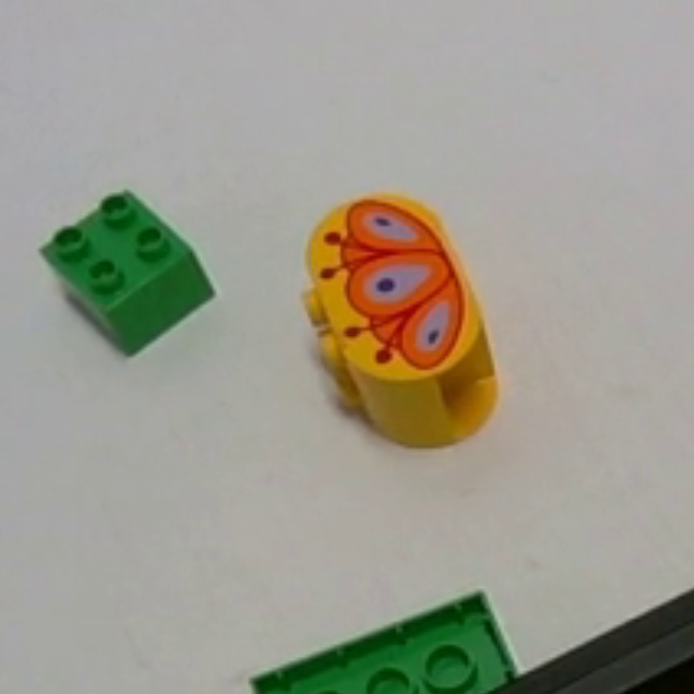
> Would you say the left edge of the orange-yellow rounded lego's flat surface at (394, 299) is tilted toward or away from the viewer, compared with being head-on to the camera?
Away
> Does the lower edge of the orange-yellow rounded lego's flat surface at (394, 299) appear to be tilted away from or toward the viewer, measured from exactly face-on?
Toward
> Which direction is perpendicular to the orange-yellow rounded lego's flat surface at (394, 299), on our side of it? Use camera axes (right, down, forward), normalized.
x=-0.23, y=-0.60, z=-0.77
